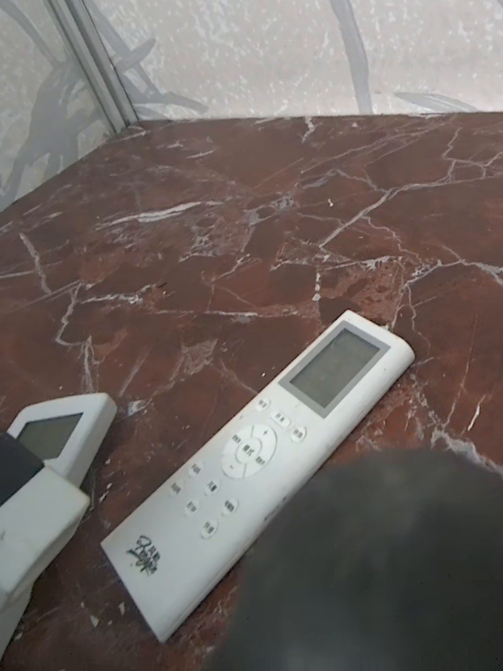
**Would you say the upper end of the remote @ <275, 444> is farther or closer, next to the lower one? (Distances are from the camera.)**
Farther.

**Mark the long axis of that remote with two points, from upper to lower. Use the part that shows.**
<389, 323> and <129, 599>

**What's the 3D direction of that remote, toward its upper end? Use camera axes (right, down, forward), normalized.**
(0.74, -0.61, 0.28)

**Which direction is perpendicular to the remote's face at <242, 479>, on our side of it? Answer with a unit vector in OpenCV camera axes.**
(-0.35, -0.70, -0.62)

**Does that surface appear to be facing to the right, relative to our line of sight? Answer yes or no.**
No.

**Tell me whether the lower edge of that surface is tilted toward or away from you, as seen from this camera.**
Toward me.

